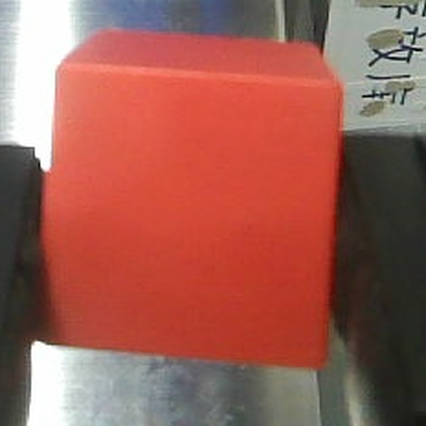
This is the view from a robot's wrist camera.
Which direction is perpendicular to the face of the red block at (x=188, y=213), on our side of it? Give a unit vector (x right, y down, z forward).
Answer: x=-0.03, y=0.33, z=-0.94
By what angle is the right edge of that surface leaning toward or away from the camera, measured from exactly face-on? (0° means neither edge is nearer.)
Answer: toward by 3°
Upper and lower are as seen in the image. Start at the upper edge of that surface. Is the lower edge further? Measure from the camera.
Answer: yes
